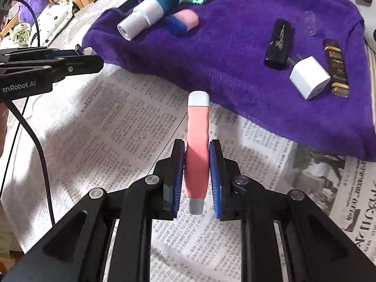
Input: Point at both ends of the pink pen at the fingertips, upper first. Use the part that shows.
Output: column 199, row 91 and column 195, row 214
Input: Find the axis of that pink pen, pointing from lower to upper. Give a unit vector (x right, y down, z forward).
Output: [0.05, -0.98, 0.18]
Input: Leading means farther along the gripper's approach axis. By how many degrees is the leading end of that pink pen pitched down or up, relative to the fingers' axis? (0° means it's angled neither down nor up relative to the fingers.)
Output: 51° up
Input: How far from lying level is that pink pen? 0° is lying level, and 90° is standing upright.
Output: 7°
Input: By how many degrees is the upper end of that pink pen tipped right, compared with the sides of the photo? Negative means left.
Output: 2
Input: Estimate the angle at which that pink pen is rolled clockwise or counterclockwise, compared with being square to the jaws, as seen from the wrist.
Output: 2° clockwise
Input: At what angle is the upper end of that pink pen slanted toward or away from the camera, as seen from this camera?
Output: 8° away
